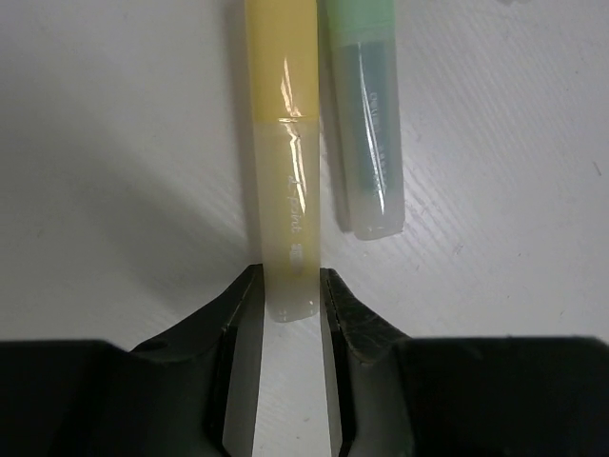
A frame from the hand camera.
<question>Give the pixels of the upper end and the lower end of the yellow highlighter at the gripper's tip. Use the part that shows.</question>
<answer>(280,0) and (295,321)</answer>
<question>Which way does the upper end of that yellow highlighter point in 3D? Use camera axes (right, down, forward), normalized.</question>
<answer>x=-0.03, y=-0.95, z=-0.31</answer>
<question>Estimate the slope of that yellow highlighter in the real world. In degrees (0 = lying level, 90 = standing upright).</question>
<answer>3°</answer>
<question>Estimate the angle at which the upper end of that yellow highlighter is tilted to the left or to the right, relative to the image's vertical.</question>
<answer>3° left</answer>
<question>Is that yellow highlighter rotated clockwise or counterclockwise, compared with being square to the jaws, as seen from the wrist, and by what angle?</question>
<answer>1° CCW</answer>
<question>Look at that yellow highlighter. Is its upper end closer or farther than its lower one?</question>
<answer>closer</answer>
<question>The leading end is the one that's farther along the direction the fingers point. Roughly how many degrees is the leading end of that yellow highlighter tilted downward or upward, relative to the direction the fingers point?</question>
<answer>58° up</answer>
